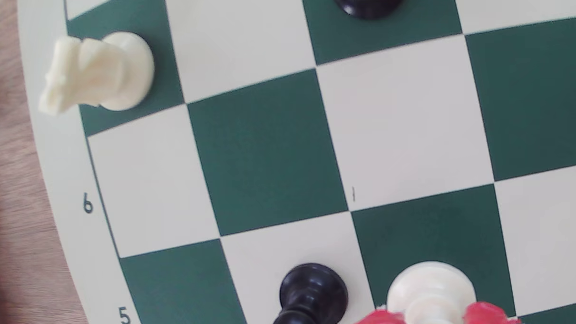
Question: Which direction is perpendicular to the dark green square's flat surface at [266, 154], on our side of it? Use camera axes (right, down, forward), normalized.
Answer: x=-0.24, y=0.18, z=-0.95

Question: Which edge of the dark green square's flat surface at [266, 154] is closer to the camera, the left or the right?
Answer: right

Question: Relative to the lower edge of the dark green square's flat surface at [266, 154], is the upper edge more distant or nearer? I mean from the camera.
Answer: nearer

